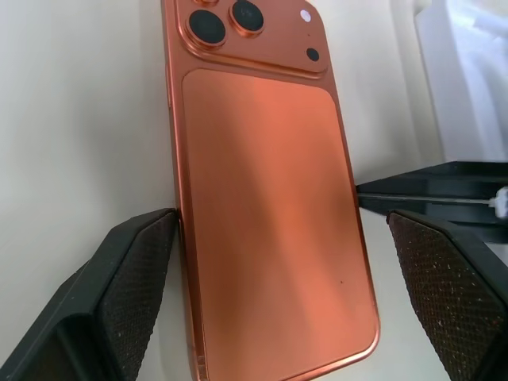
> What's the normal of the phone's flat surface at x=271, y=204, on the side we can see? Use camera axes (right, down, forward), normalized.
(0.47, -0.21, -0.86)
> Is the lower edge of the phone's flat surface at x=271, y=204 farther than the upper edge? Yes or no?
no
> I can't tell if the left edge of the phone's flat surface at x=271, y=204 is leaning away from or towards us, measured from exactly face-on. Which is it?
towards
